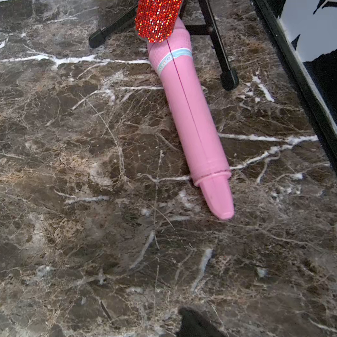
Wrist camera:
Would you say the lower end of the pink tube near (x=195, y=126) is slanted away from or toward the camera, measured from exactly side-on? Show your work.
Ends: lower (x=225, y=219); upper (x=163, y=29)
Axis, upper to lower (right, down, forward): [0.26, 0.91, -0.31]
Result: toward the camera

